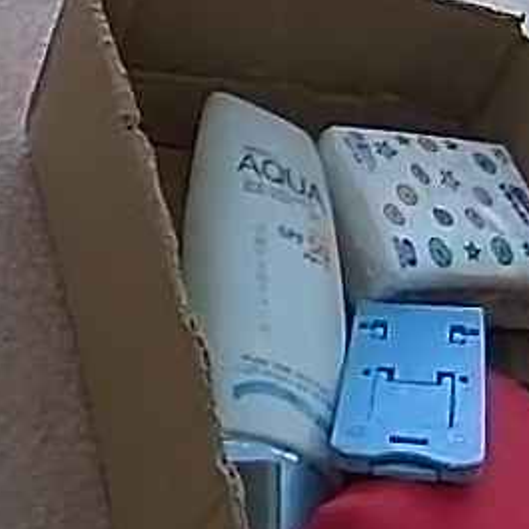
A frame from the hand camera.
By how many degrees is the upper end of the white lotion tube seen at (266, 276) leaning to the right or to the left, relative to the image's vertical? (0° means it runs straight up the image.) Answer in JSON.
{"direction": "left", "degrees": 5}

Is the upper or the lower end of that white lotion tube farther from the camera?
Upper.

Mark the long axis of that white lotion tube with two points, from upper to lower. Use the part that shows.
(242, 90) and (277, 463)

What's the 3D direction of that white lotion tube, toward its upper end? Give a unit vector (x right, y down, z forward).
[-0.07, -0.74, 0.67]

